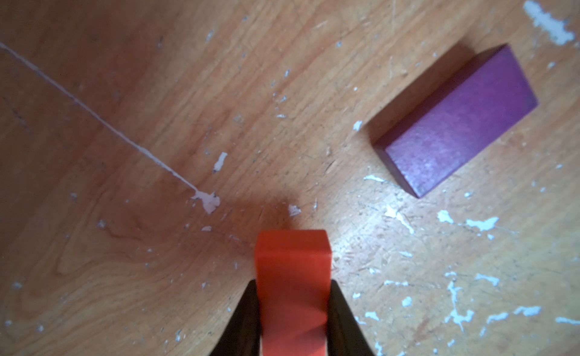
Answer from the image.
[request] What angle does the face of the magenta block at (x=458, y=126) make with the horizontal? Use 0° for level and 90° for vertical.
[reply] 1°
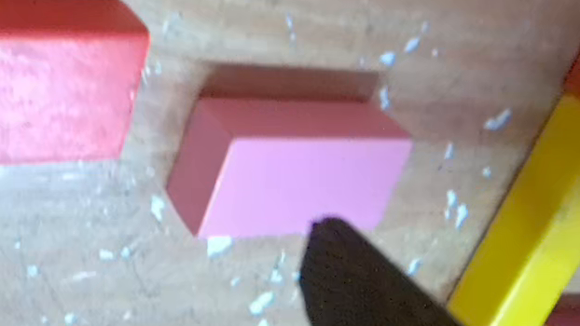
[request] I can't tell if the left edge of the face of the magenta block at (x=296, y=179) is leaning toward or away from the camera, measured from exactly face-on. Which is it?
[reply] Toward
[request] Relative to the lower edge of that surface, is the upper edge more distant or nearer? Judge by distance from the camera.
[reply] Nearer
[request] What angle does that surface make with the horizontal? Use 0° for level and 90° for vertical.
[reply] 1°
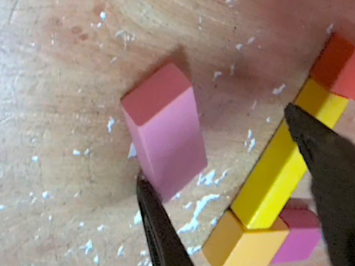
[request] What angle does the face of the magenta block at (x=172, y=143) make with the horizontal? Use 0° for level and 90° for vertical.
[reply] 2°
